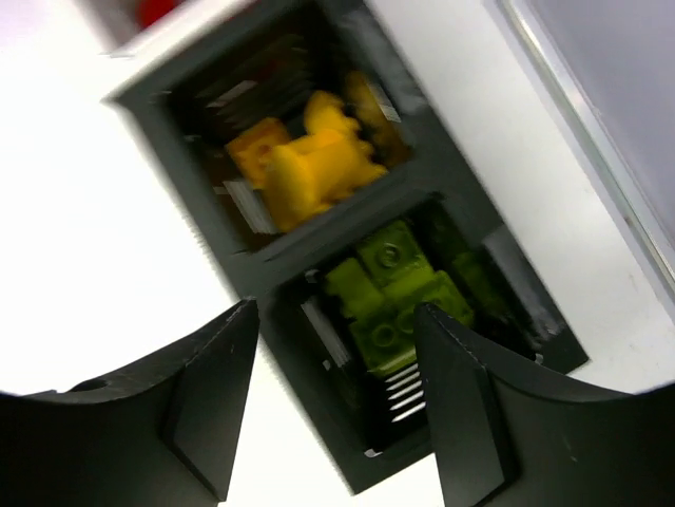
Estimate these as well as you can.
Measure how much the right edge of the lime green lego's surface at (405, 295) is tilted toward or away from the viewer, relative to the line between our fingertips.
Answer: Toward by 18°.
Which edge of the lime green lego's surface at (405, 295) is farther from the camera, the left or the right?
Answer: Left.
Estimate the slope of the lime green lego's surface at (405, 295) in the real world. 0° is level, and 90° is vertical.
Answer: 15°.
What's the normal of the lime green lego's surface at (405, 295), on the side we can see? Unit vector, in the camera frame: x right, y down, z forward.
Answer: x=-0.32, y=0.01, z=-0.95
